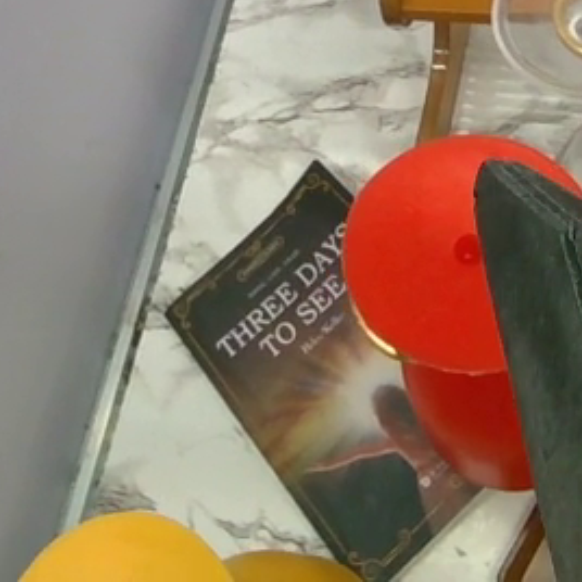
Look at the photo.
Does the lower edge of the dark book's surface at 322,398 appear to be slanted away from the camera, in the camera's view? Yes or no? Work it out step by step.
Normal (right, down, forward): [-0.33, -0.29, -0.90]
Result: No
